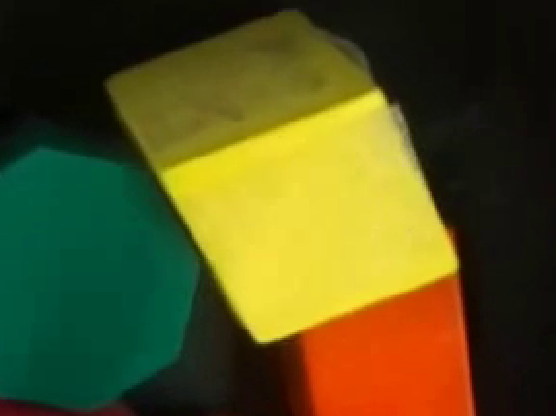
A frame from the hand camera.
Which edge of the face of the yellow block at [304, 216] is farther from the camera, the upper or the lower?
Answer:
The lower edge
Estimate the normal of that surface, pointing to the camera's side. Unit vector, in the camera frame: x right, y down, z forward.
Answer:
(0.29, 0.44, -0.85)
